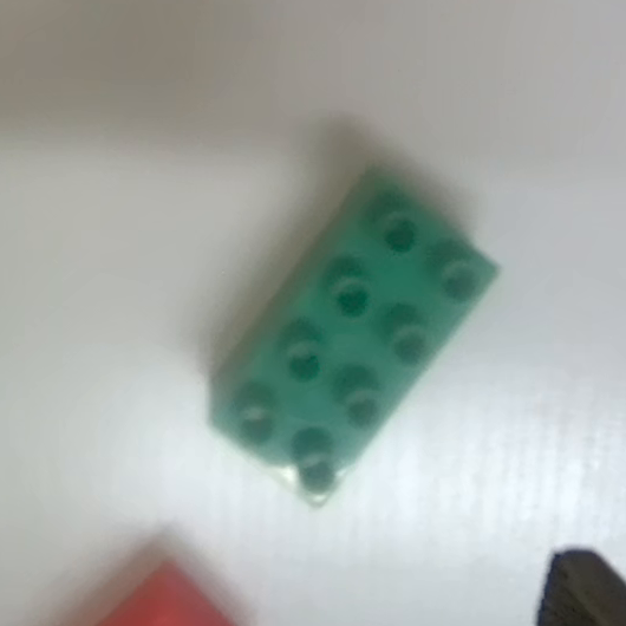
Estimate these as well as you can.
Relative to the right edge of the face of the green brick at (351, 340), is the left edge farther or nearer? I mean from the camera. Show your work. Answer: Normal (right, down, forward): [0.11, 0.29, -0.95]
Result: Nearer
